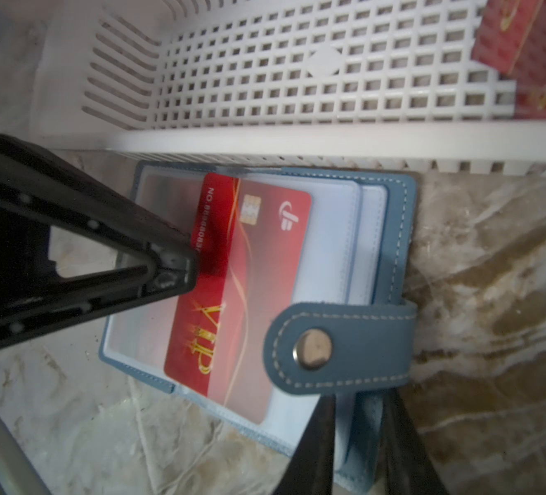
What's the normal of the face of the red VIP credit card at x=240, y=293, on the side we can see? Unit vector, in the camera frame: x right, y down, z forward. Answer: (-0.59, -0.08, -0.80)
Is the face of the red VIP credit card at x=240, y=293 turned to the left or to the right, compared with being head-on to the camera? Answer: To the left.
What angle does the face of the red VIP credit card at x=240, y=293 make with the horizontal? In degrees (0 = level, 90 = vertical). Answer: 2°.
